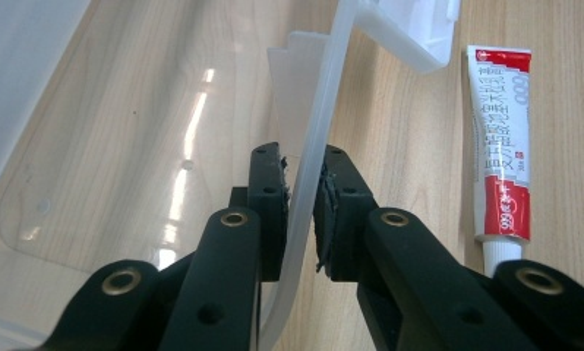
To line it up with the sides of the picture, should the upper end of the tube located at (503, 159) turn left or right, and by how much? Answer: turn it 1 deg right
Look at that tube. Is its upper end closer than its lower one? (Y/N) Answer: N
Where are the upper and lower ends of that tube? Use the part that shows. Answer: (500, 39) and (505, 278)
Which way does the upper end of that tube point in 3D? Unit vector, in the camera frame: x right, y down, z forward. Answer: x=0.21, y=-0.91, z=0.35
